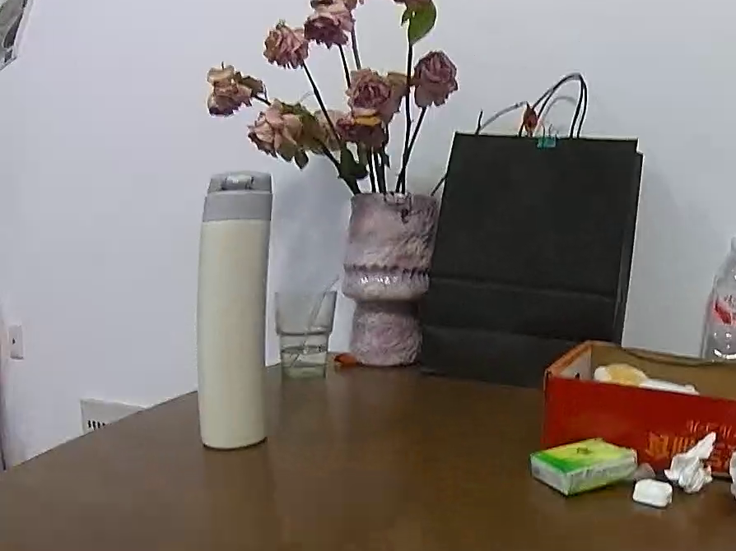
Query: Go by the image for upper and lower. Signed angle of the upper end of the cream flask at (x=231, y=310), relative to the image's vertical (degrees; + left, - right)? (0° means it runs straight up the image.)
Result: -1
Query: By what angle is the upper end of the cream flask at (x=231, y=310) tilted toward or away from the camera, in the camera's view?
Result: toward by 7°
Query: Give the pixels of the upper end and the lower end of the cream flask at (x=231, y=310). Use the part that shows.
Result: (x=241, y=172) and (x=236, y=449)
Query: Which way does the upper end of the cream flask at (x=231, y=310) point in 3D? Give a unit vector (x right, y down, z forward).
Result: x=0.05, y=-1.00, z=-0.07
